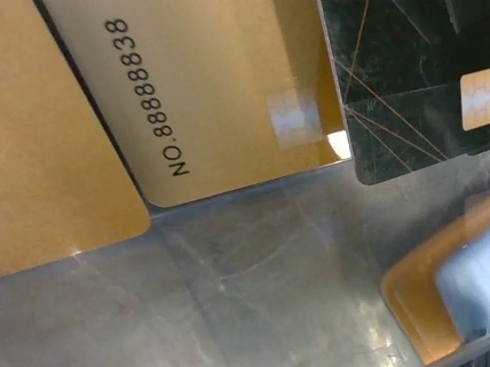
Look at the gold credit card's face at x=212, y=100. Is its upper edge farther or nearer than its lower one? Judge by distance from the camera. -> nearer
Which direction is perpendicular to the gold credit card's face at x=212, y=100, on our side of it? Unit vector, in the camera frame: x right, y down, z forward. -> (0.17, 0.41, -0.90)
